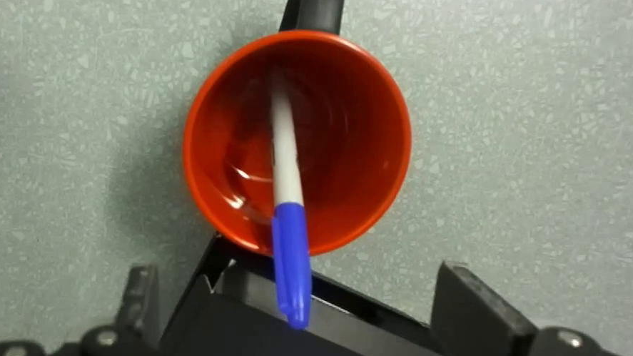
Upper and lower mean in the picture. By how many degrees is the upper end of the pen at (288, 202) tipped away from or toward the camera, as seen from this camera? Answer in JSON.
{"direction": "away", "degrees": 36}
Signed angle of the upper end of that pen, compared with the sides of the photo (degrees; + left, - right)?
3
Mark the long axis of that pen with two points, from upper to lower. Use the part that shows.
(281, 74) and (296, 328)
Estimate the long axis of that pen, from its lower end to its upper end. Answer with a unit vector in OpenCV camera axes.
(-0.08, -0.81, 0.59)
